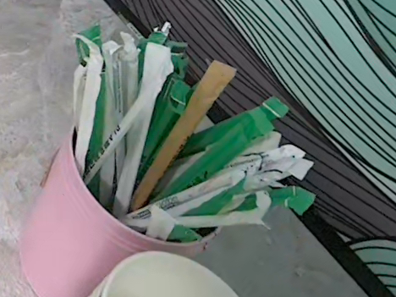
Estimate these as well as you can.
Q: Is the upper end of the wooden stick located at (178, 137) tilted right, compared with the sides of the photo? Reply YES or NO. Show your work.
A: Ends: upper (225, 63); lower (132, 209)
Result: YES
